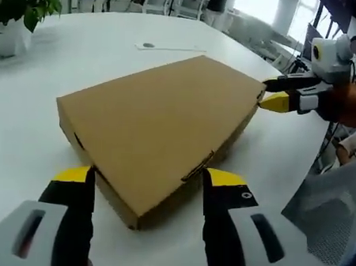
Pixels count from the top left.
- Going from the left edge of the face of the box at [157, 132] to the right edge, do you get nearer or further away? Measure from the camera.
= further away
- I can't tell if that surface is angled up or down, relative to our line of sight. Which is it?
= up
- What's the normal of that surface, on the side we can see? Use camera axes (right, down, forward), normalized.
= (0.21, -0.66, -0.72)
